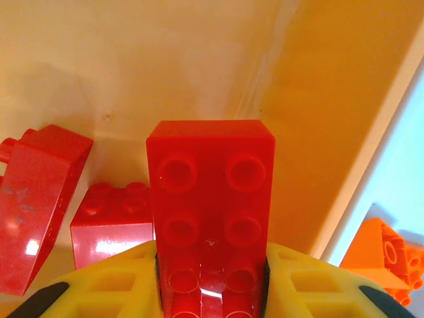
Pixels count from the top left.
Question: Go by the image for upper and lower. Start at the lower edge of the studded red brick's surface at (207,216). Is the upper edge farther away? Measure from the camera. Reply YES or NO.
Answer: NO

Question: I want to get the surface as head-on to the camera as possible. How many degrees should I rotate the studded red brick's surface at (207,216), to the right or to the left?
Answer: 0°.

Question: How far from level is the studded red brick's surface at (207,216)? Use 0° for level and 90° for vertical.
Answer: 10°.

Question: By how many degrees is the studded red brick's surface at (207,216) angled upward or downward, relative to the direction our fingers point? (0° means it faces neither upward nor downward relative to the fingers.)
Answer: Up by 9°.

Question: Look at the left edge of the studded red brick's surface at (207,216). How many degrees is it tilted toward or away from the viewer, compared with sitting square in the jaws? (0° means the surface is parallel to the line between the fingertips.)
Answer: Toward by 2°.

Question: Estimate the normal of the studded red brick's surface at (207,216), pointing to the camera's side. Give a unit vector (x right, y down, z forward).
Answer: [0.02, 0.29, -0.96]

